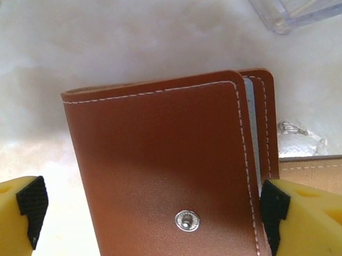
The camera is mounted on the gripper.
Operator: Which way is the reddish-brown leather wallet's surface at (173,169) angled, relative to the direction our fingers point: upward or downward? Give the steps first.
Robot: Normal (right, down, forward): [-0.13, 0.34, -0.93]
Fingers: [-0.06, -0.55, 0.83]
Result: Upward
